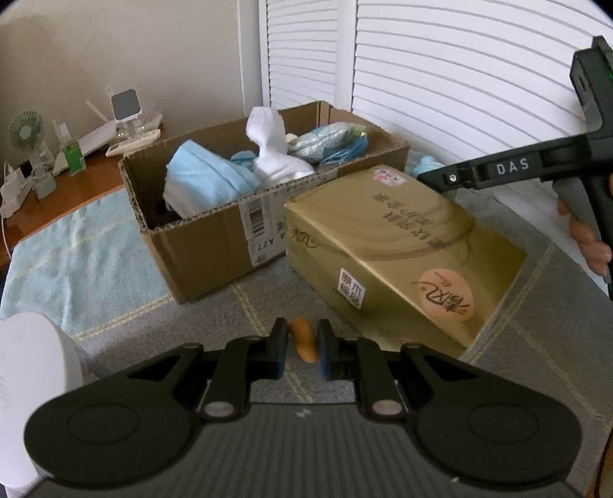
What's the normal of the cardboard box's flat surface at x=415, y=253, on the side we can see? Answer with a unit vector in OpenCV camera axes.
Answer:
(-0.01, -0.71, -0.71)
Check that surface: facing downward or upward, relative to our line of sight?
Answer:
Up
